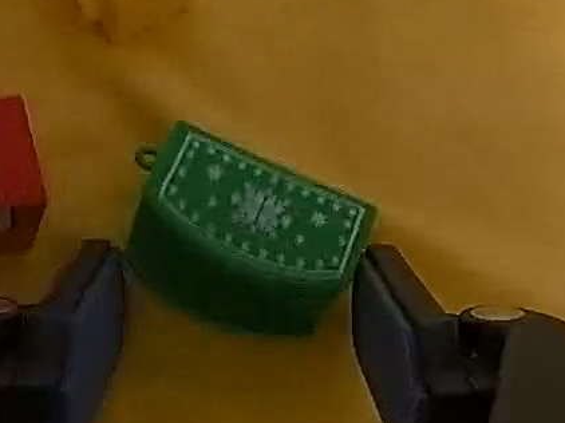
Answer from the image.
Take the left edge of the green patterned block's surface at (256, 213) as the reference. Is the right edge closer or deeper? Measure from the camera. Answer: deeper
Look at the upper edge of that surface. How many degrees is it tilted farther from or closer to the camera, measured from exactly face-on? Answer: farther from the camera by 19 degrees
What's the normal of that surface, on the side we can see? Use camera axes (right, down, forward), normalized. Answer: (0.19, -0.33, -0.93)
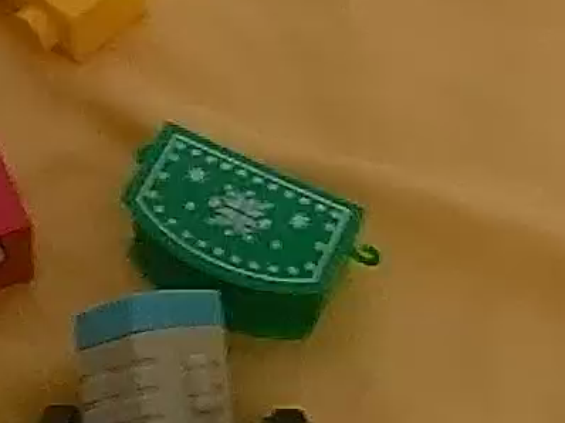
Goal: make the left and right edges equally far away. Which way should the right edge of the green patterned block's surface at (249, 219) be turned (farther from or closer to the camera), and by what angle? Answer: turn it closer to the camera by 3 degrees
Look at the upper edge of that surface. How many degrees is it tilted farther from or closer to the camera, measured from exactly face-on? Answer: farther from the camera by 25 degrees
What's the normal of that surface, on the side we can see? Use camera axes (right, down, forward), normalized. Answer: (0.07, -0.42, -0.90)
